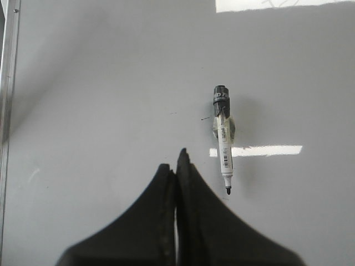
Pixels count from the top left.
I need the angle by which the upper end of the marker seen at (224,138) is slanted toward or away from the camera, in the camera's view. Away by 2°.
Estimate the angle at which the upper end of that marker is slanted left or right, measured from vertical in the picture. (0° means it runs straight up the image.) Left by 5°.
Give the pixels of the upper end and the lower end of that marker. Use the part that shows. (219,85) and (229,194)
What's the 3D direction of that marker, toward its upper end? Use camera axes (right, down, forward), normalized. [-0.07, -1.00, 0.06]
